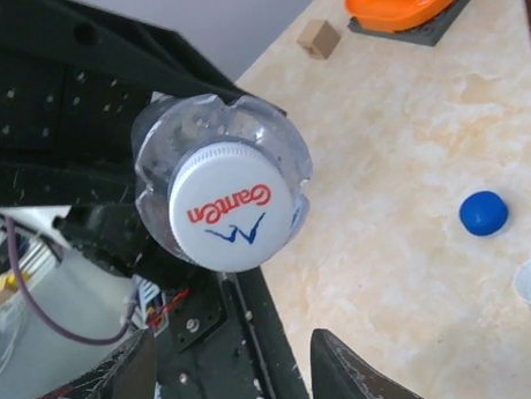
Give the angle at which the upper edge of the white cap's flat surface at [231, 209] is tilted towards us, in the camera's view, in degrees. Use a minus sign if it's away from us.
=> 13
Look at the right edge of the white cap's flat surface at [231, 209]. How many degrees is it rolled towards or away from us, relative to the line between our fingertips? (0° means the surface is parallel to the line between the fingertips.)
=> away by 5°
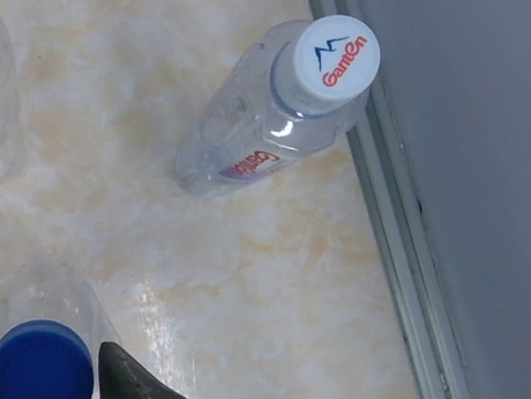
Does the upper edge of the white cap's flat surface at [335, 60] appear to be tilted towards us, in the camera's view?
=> no
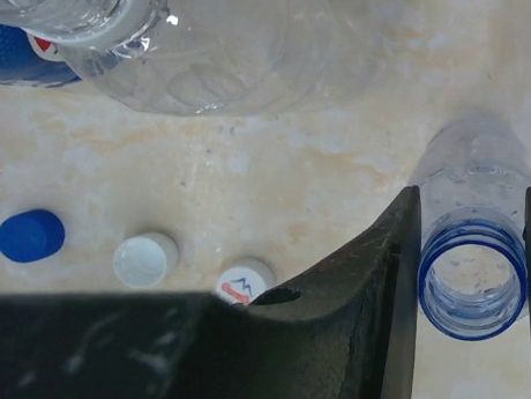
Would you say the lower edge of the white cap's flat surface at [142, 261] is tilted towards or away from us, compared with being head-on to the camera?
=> away
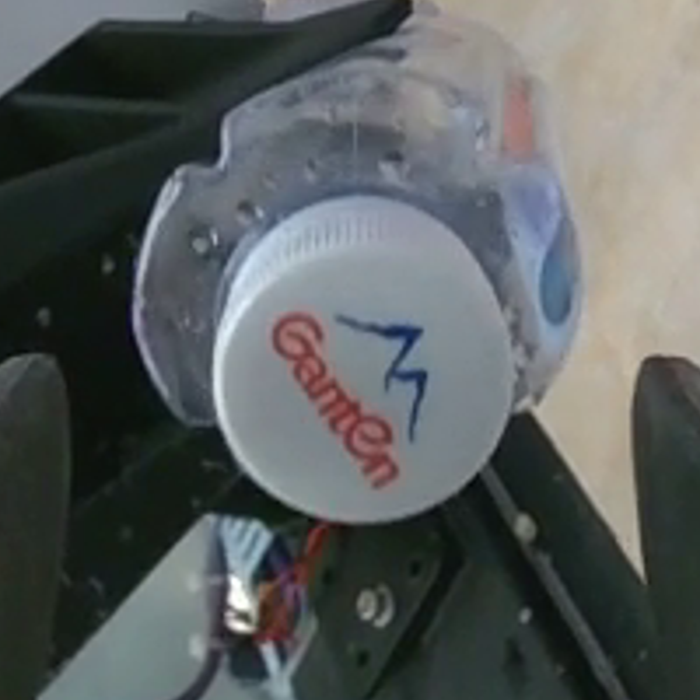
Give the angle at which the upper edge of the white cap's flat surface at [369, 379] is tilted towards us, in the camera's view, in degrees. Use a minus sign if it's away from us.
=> 18
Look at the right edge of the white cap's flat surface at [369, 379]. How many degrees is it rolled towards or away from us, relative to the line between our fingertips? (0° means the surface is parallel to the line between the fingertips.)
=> 0°
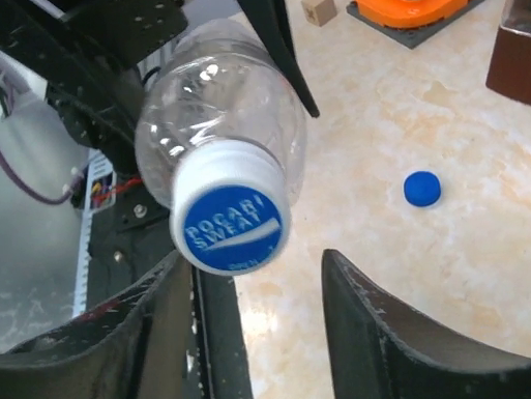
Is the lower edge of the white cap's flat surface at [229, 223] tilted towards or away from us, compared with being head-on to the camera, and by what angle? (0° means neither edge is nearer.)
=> away by 30°
